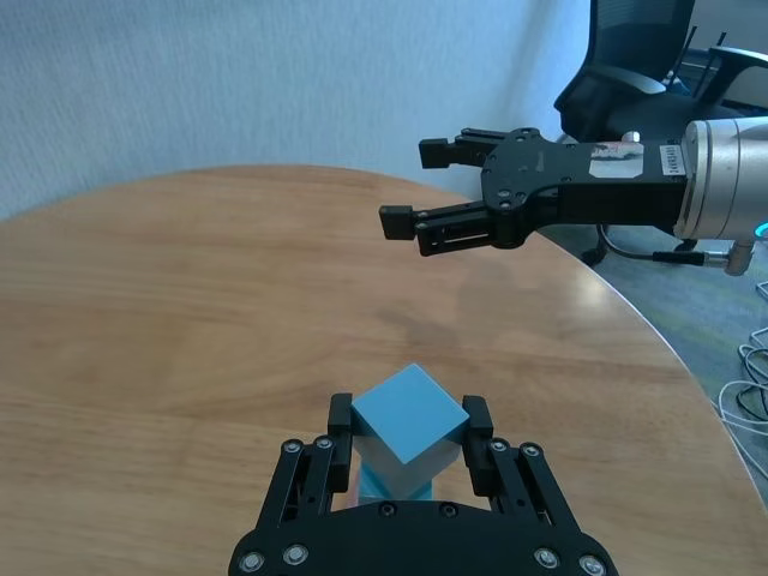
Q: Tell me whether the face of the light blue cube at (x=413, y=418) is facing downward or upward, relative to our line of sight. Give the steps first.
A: Normal (right, down, forward): x=0.00, y=-0.75, z=-0.67
Result: Up
